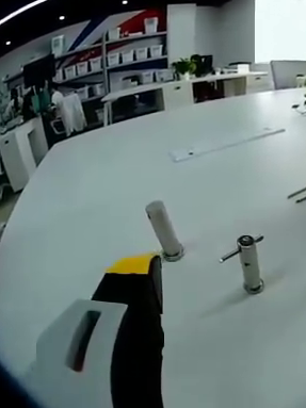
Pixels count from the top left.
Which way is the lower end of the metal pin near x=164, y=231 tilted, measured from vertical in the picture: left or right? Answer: Right
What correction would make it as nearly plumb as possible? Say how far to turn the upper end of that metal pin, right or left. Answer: Turn it 2° right
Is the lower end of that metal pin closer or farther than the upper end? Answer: Farther
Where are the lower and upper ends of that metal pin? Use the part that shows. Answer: x=177, y=260 and x=152, y=202
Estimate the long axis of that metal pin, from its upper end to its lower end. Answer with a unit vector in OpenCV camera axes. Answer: x=0.31, y=0.82, z=0.48
